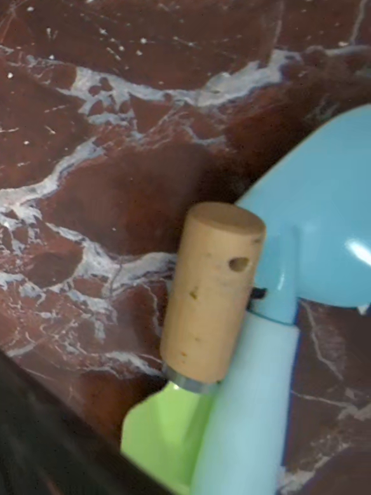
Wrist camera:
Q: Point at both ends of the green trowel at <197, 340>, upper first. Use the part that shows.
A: <233, 205> and <158, 482>
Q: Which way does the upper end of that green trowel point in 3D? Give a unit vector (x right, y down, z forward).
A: (0.21, -0.81, -0.54)
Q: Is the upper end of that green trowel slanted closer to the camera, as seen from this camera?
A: yes
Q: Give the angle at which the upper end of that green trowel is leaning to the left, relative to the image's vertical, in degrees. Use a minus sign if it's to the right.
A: -15
